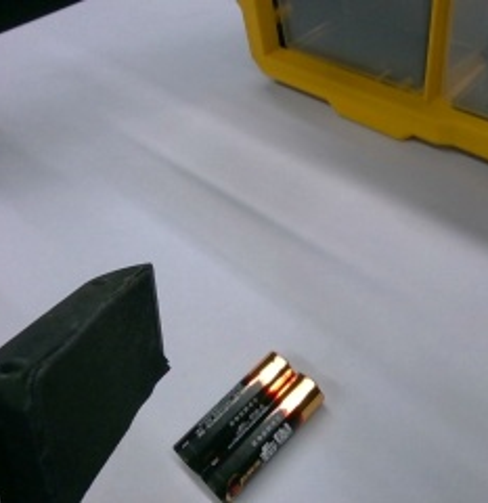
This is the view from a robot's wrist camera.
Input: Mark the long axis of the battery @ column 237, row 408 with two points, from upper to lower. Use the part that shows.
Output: column 283, row 358 and column 186, row 463
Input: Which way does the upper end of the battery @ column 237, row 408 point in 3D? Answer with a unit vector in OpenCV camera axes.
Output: (0.70, -0.63, 0.34)
